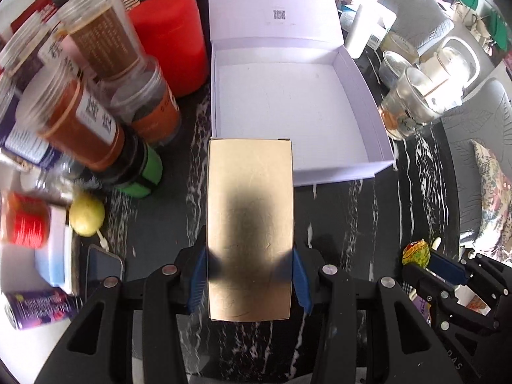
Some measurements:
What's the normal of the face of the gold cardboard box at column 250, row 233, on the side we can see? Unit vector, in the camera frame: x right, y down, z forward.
[0.07, -0.09, -0.99]

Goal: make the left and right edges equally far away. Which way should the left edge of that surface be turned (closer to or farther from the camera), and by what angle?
Turn it farther from the camera by 3 deg.

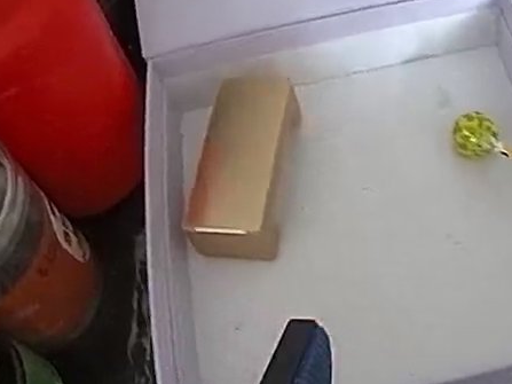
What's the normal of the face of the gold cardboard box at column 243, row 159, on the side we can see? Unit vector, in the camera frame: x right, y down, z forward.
[-0.21, -0.48, -0.85]

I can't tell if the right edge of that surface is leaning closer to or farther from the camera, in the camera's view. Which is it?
Closer.

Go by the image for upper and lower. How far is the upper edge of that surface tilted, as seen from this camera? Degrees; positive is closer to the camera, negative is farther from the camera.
-32

